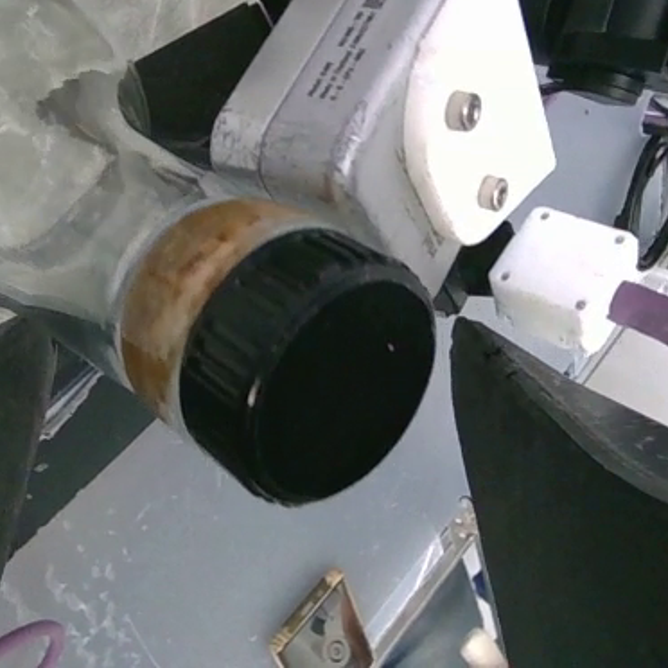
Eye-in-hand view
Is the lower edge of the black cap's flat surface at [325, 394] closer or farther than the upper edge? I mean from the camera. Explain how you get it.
Normal (right, down, forward): x=0.63, y=0.37, z=-0.69
Result: Farther.

